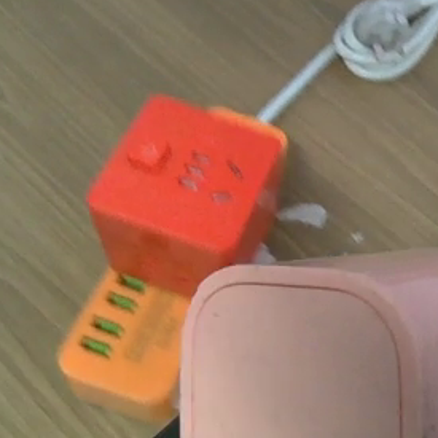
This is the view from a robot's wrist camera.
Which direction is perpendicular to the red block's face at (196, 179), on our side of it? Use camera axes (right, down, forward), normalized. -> x=-0.02, y=-0.49, z=-0.87
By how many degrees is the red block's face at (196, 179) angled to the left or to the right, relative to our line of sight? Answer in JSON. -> {"direction": "left", "degrees": 3}
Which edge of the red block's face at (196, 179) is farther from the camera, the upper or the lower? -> upper
